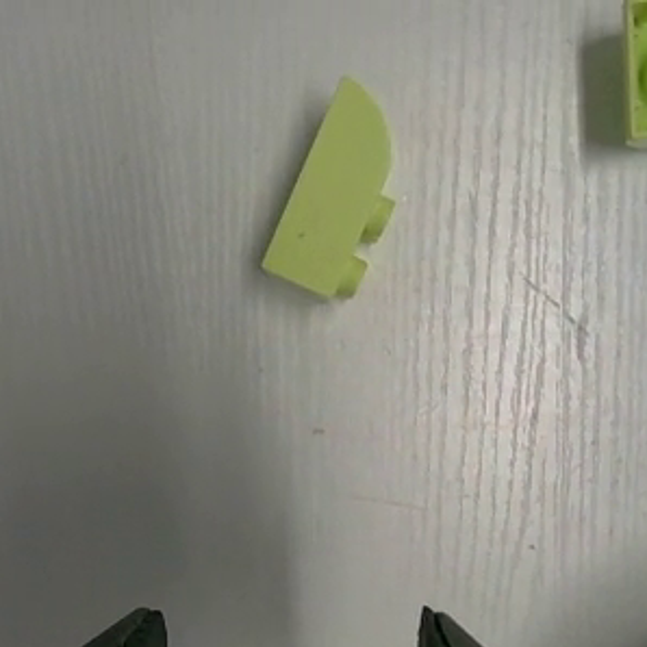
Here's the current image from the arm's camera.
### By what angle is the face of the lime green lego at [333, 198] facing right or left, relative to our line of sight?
2° right.

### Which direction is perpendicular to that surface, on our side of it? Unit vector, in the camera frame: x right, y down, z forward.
(0.02, 0.00, -1.00)

